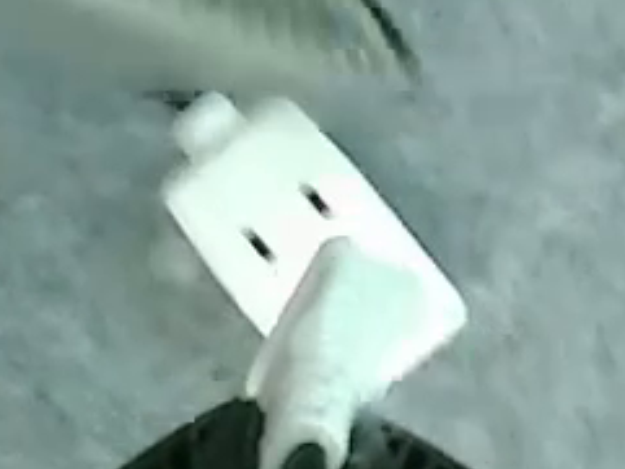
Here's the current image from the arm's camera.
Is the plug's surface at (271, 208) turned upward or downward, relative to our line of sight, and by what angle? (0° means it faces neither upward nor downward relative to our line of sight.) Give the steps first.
Normal (right, down, forward): [0.05, -0.07, -1.00]
Result: Upward by 5 deg.

